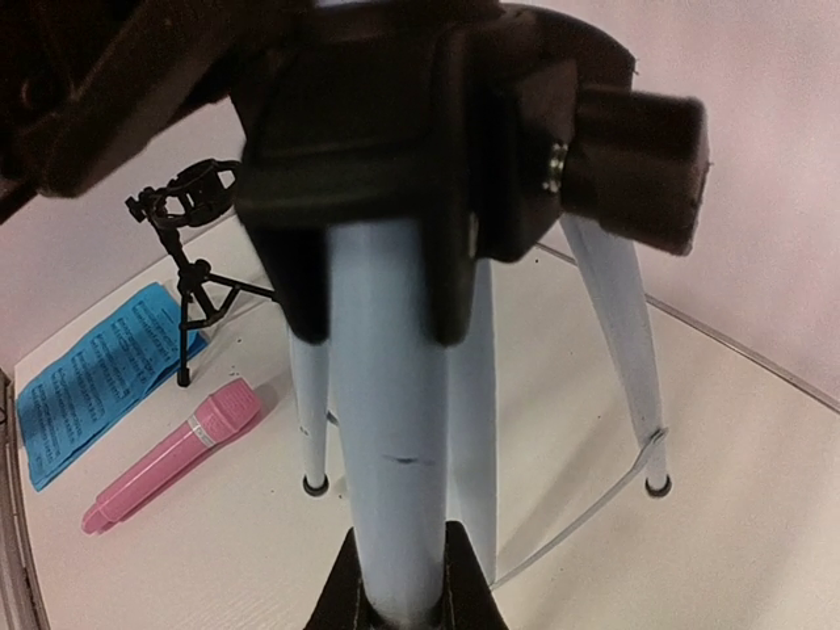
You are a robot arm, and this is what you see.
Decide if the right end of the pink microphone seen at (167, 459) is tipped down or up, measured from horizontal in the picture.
up
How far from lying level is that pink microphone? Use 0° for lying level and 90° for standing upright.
4°
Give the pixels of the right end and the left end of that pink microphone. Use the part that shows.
(252, 389) and (83, 530)
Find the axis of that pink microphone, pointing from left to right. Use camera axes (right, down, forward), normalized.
(0.72, -0.59, 0.36)
